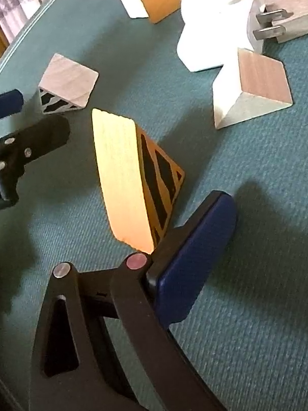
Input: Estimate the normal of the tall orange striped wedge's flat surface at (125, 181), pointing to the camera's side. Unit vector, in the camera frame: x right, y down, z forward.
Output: [-0.62, 0.42, -0.66]
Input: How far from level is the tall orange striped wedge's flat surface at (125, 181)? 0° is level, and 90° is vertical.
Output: 44 degrees.
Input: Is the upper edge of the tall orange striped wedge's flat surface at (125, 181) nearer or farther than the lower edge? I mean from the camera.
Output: Nearer.
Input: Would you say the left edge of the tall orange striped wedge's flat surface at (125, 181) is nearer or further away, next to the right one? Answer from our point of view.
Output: Further away.
